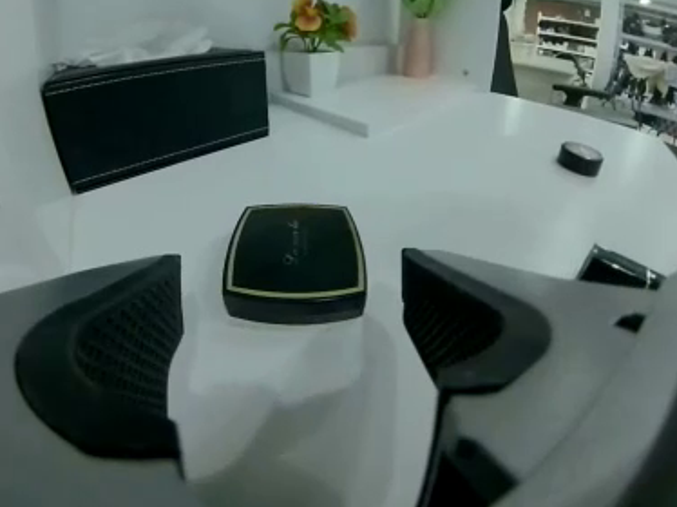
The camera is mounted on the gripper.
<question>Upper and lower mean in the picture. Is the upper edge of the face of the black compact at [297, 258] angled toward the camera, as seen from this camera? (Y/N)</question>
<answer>N</answer>
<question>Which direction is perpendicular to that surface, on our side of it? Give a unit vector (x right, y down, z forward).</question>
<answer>x=0.09, y=-0.66, z=-0.74</answer>
